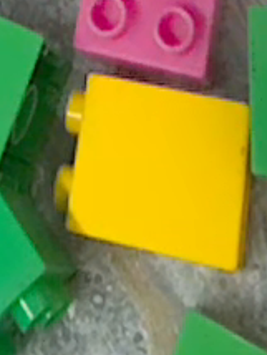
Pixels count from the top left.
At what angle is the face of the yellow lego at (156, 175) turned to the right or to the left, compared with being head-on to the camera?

Left by 9 deg

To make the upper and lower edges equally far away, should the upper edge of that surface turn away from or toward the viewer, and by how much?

Turn it toward the viewer by 3 deg

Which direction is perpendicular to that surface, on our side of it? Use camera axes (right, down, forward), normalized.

[-0.18, -0.05, -0.98]

